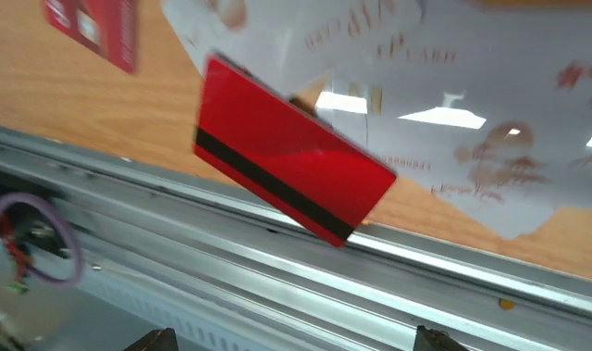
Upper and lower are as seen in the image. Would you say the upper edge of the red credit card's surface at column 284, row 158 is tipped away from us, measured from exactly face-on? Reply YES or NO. NO
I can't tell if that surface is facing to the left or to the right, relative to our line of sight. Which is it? to the left
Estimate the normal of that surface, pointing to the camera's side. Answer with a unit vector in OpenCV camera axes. [-0.44, 0.50, -0.75]
